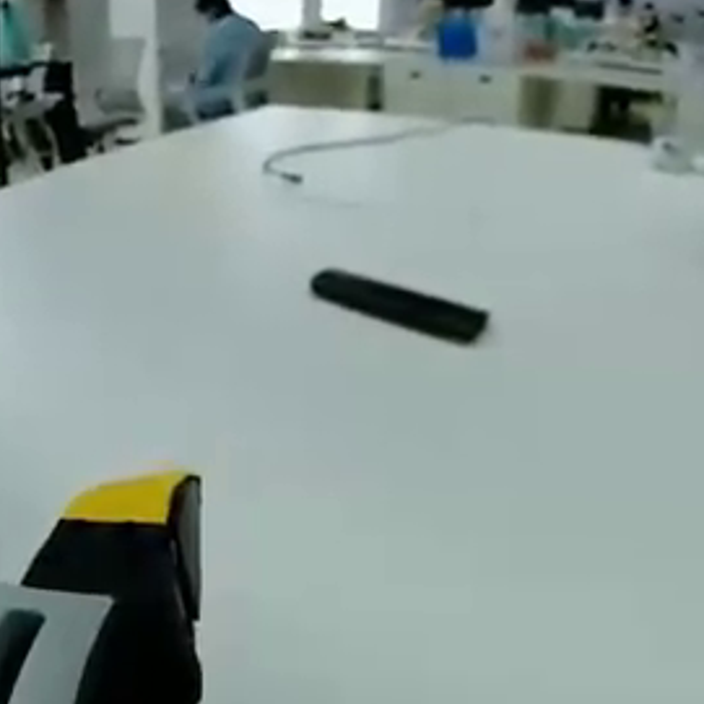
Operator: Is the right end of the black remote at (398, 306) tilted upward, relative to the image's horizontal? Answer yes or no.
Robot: No
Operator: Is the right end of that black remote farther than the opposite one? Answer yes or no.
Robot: No
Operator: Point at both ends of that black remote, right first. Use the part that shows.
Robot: (484, 332) and (313, 278)
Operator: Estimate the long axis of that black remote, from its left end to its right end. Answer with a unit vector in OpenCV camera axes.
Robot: [0.80, 0.31, -0.52]
